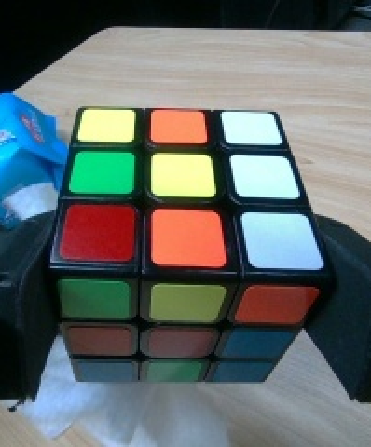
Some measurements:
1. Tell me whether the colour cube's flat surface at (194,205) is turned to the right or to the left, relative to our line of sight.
right
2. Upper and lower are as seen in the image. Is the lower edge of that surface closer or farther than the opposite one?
closer
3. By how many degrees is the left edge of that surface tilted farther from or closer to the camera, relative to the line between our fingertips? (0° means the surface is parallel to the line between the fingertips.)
closer by 1°
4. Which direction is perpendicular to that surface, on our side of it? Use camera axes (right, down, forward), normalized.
(0.12, -0.61, -0.79)
